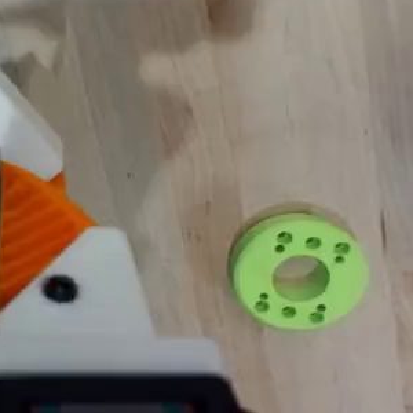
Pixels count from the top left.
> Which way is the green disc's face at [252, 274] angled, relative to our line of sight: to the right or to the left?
Right.
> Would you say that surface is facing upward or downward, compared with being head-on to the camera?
Down.
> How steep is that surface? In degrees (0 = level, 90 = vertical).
0°.
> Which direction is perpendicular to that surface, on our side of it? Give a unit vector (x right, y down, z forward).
x=0.22, y=0.34, z=-0.91
